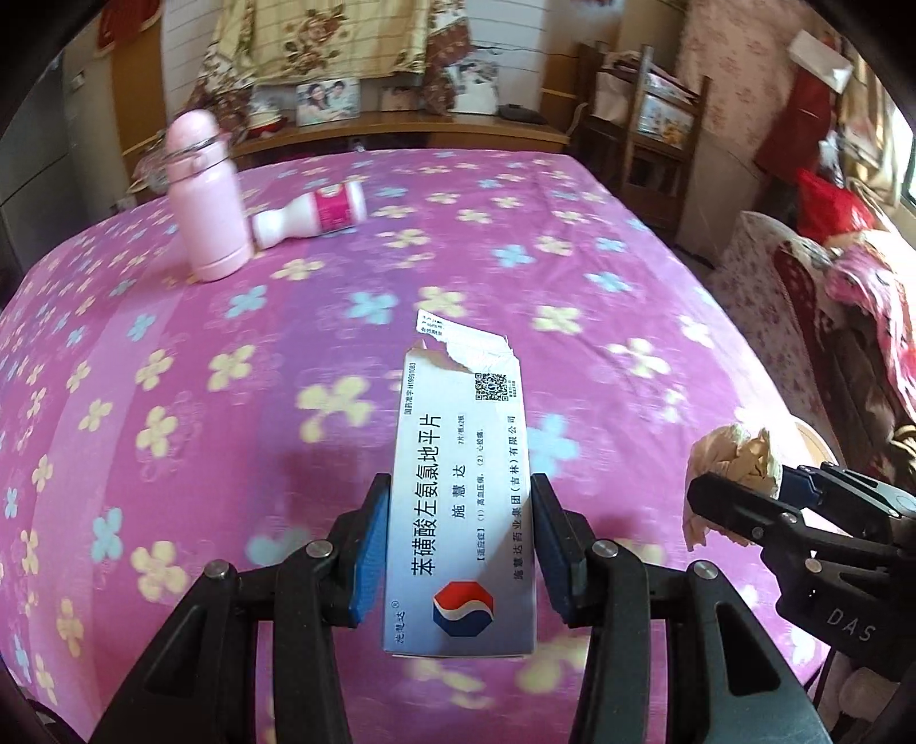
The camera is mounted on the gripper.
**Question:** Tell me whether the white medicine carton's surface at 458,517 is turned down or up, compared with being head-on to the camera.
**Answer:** up

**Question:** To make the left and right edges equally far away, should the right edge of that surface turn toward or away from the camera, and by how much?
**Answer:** turn it 4° toward the camera

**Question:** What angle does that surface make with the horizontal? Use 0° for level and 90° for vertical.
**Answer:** 5°

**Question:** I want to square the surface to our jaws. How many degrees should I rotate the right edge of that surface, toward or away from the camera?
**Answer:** turn it 3° toward the camera

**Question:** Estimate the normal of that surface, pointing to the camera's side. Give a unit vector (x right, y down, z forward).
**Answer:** [0.07, -0.57, -0.82]

